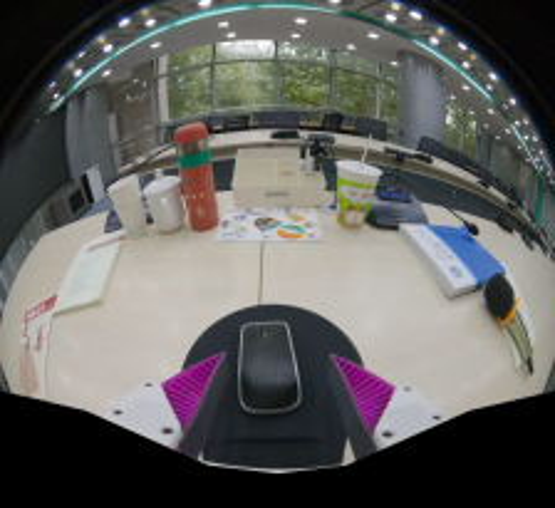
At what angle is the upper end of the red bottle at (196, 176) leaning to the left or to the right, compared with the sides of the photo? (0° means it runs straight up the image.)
9 degrees left
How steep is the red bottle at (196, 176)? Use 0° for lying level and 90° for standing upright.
87 degrees
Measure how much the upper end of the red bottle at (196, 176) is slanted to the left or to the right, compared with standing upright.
1 degree right
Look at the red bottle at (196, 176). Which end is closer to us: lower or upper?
Upper
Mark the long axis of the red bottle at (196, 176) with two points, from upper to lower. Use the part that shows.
(190, 124) and (206, 229)
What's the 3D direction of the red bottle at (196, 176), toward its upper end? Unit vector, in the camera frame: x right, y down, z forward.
[-0.01, -0.81, -0.58]
